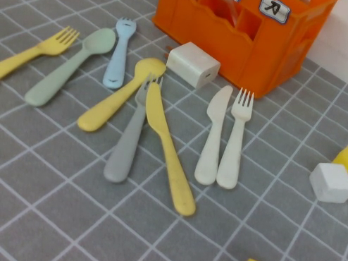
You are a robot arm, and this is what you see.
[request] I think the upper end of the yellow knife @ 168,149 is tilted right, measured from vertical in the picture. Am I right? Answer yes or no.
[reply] no
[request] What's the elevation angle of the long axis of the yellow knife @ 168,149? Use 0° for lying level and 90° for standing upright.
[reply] 0°
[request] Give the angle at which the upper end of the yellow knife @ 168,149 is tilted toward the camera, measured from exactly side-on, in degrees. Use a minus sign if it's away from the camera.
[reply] -38
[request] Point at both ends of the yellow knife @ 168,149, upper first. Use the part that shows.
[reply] 147,84 and 189,215
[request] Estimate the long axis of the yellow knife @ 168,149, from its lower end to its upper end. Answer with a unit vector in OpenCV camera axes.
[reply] (-0.26, -0.73, 0.63)
